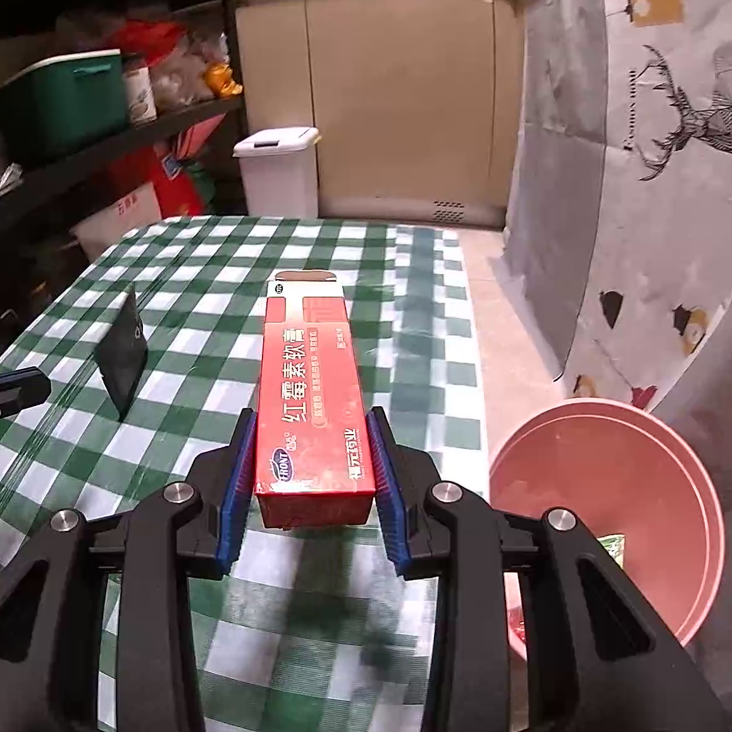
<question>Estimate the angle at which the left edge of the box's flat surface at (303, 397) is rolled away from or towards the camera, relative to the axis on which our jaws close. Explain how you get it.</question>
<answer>Normal (right, down, forward): (0.09, -0.71, -0.70)
Line between the fingertips: (0.99, 0.00, 0.14)
Result: 1 degree away from the camera</answer>
